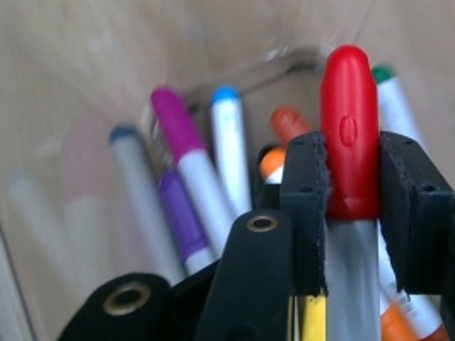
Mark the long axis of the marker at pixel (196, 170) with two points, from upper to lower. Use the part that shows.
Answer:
(160, 88) and (231, 250)
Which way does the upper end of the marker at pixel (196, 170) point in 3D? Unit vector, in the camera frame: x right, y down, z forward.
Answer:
[-0.40, -0.84, 0.36]
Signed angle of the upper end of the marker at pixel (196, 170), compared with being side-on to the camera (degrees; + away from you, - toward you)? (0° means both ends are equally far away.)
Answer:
24
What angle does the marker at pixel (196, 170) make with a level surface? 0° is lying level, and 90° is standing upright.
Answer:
9°
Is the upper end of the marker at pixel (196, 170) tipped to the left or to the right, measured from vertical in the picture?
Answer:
To the left
